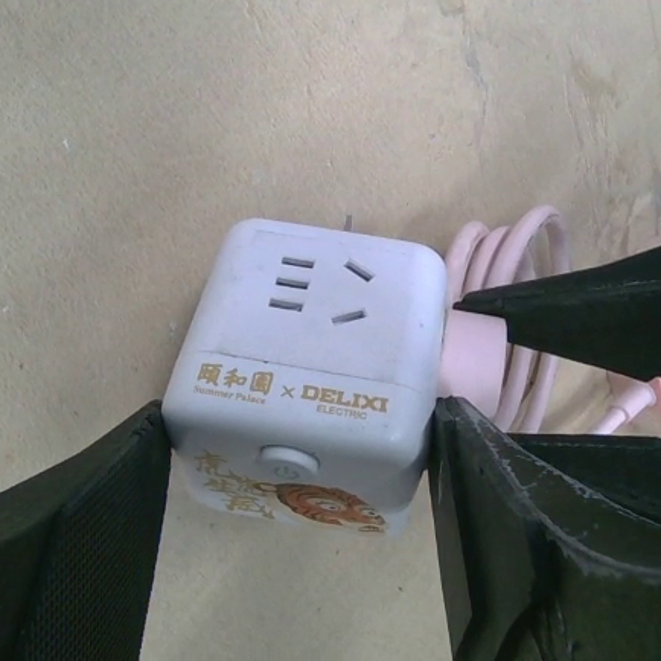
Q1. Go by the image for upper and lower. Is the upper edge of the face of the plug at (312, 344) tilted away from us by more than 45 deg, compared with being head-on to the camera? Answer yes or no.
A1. no

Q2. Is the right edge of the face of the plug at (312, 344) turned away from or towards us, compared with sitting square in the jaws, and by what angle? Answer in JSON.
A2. {"direction": "away", "degrees": 1}

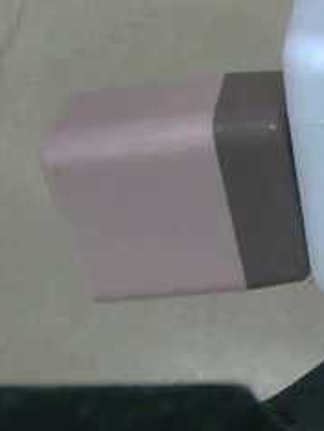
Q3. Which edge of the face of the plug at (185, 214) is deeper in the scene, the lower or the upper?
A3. lower

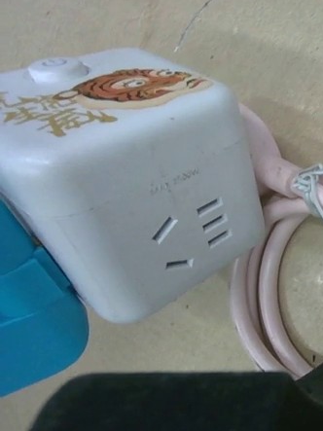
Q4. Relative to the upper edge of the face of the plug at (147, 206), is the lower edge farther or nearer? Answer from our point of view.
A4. farther

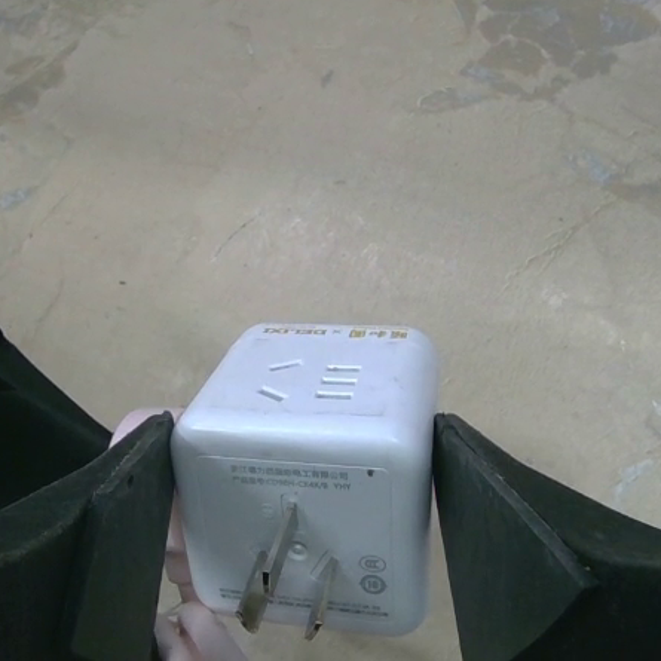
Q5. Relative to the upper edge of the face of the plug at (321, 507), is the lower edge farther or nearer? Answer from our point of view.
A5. farther

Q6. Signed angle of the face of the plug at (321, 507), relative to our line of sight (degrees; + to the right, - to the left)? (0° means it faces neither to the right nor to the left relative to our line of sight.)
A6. -11

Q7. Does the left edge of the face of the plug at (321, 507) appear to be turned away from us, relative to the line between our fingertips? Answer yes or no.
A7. yes

